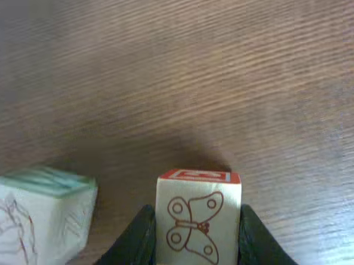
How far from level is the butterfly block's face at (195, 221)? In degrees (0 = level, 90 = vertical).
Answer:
3°
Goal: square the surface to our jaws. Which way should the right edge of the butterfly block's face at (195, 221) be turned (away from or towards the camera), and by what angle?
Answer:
Turn it 4° away from the camera
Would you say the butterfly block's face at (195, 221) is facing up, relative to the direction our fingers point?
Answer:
Yes
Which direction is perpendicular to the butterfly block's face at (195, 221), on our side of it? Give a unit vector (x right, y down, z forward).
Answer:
(-0.15, -0.08, -0.99)
